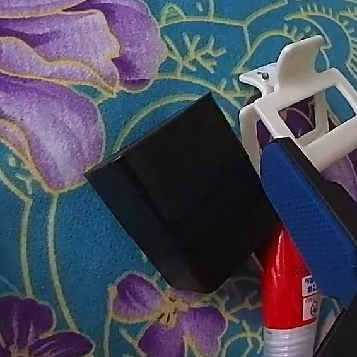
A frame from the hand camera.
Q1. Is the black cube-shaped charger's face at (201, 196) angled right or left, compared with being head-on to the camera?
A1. Right

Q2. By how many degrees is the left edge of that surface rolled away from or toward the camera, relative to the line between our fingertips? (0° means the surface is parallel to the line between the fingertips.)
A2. Toward by 18°

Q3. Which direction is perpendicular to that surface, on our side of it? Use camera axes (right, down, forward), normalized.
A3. x=0.50, y=-0.02, z=-0.86

